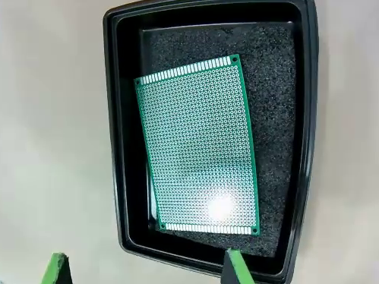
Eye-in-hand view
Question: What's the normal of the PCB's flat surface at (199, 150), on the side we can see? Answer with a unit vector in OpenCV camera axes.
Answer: [-0.36, 0.17, -0.92]

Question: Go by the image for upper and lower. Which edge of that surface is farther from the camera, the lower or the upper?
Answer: lower

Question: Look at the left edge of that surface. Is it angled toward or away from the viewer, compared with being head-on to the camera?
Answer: away

